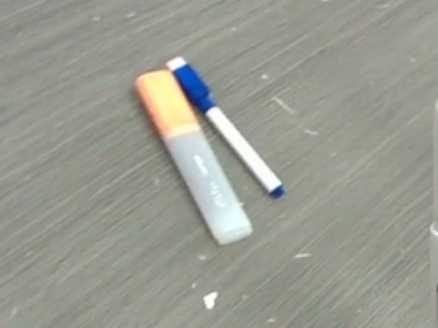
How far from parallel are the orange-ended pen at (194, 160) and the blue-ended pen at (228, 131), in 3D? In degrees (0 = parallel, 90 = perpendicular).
12°

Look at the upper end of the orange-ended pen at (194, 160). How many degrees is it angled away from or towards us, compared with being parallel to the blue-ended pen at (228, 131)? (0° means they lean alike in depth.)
away from us by 5°

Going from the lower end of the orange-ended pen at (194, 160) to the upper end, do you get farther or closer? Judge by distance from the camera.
farther

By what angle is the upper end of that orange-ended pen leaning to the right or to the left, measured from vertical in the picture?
to the left by 28°

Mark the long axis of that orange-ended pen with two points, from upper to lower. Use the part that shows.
(148, 73) and (236, 241)

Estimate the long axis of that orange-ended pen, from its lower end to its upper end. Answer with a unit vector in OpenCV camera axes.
x=-0.41, y=-0.84, z=0.36

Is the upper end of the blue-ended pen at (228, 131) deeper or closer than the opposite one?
deeper

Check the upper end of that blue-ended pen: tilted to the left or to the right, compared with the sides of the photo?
to the left

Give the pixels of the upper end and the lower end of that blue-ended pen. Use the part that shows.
(171, 60) and (281, 196)

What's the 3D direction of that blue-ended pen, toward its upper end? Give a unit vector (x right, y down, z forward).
x=-0.58, y=-0.76, z=0.28

